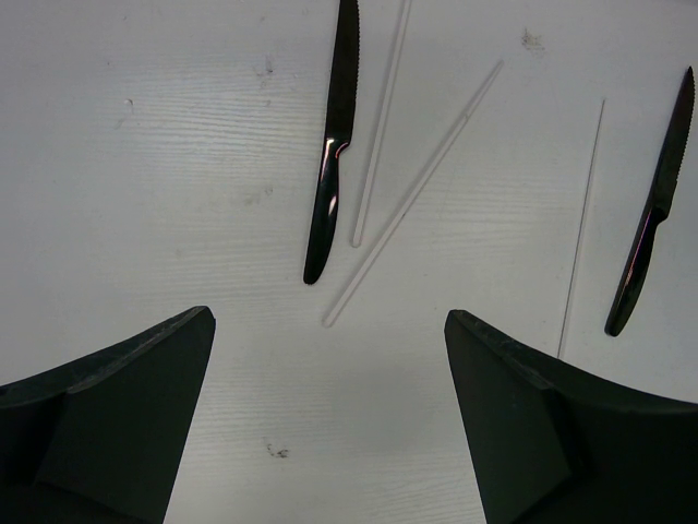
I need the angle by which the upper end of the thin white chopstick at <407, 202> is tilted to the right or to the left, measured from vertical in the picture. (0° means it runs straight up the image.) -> 34° right
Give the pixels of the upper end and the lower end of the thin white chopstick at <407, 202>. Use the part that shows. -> <501, 61> and <325, 326>
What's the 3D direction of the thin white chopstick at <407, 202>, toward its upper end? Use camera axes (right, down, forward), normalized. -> [0.55, -0.83, 0.03]
